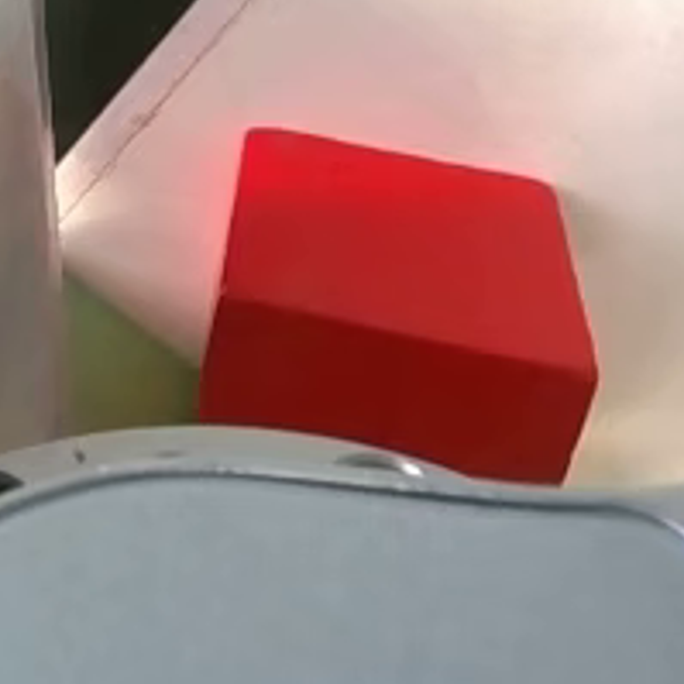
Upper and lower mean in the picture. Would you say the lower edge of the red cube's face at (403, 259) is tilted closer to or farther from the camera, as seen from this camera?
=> Closer.
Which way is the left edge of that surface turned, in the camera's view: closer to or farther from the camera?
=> Closer.
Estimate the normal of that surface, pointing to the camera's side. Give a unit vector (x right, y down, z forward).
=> [0.23, -0.77, -0.59]
